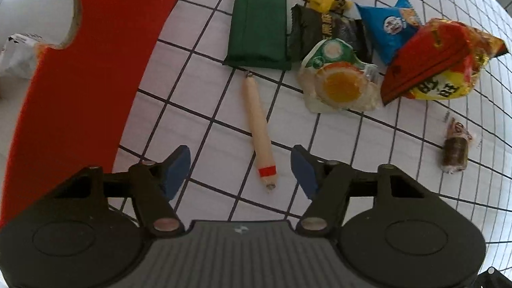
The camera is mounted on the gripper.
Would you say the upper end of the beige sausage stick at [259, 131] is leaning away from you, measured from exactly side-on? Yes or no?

Yes.

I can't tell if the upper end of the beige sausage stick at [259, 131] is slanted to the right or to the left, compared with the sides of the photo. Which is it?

Left.

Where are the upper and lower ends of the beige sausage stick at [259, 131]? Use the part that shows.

[246, 72] and [272, 190]

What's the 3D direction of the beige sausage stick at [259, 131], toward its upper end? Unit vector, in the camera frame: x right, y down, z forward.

[-0.20, -0.96, 0.18]

